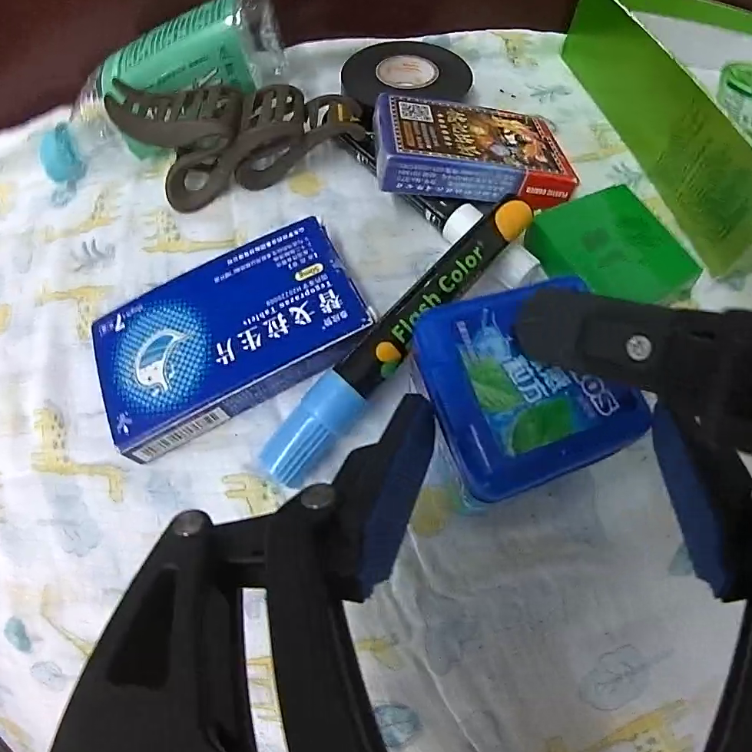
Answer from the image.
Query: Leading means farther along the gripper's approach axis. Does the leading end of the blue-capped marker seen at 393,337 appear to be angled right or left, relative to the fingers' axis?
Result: Right
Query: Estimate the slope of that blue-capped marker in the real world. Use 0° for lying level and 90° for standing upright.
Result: 7°
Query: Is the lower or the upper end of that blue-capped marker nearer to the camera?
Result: The lower end
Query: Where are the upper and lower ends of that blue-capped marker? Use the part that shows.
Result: 523,200 and 272,479
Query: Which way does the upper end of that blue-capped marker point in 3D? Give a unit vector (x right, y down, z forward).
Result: (0.66, -0.74, 0.14)
